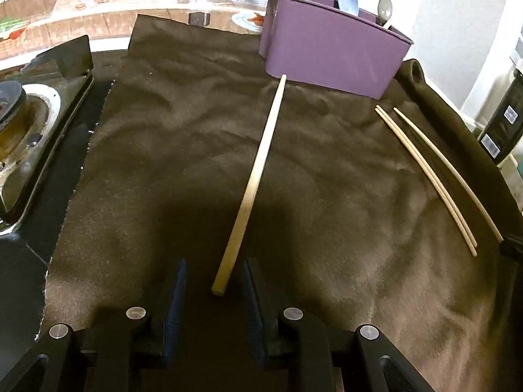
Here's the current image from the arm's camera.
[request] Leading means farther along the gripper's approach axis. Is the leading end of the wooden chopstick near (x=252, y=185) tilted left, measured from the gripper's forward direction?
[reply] no
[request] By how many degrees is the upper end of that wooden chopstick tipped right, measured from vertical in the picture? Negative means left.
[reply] 17
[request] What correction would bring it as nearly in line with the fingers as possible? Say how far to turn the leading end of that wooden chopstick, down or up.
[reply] turn it down by 37°
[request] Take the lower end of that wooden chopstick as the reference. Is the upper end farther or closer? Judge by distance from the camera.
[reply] farther
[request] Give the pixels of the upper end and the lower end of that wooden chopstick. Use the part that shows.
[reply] (x=284, y=74) and (x=216, y=295)
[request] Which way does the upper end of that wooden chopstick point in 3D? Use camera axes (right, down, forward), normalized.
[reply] x=0.21, y=-0.75, z=0.63
